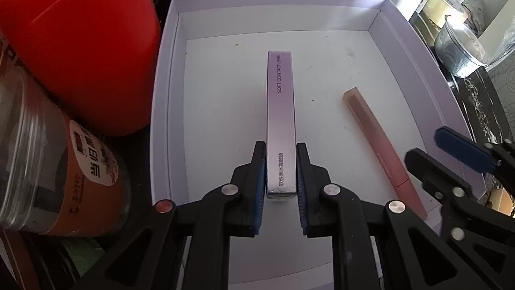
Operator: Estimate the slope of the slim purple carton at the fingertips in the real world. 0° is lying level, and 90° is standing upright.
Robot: 2°.
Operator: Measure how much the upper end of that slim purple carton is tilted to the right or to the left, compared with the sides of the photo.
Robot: Left by 1°.
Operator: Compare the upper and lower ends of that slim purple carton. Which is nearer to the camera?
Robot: Lower.
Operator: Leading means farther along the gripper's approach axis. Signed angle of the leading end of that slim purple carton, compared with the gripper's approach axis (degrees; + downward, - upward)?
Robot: -42
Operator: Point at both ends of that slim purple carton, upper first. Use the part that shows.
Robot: x=280, y=51 and x=282, y=198
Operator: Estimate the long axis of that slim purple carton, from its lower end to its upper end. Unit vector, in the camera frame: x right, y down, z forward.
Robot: (0.04, -0.95, 0.32)
